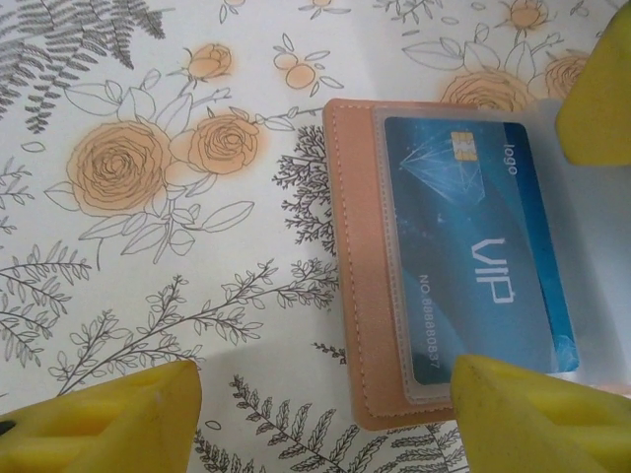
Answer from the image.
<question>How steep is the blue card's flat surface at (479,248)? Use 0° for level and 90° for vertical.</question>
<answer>7 degrees</answer>
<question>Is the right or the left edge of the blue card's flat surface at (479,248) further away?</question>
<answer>the right edge</answer>
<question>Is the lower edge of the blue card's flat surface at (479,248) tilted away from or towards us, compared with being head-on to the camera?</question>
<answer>towards us</answer>
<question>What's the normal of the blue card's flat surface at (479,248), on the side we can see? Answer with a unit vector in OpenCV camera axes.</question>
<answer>[0.10, -0.24, -0.97]</answer>
